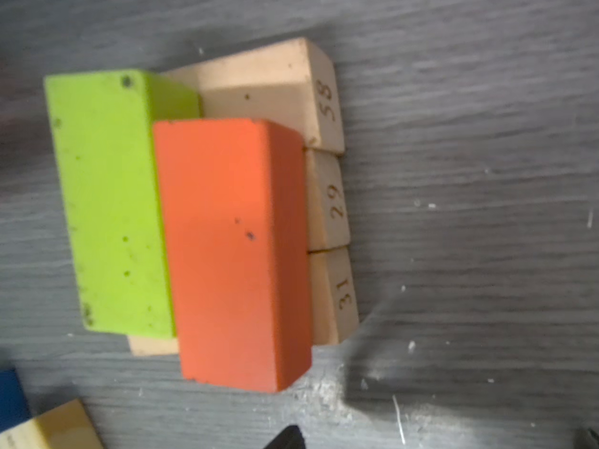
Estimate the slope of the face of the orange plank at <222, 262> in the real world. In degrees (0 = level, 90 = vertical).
3°
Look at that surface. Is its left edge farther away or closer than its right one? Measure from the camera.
farther away
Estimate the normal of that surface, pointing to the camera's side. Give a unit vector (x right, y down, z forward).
x=-0.54, y=0.05, z=-0.84
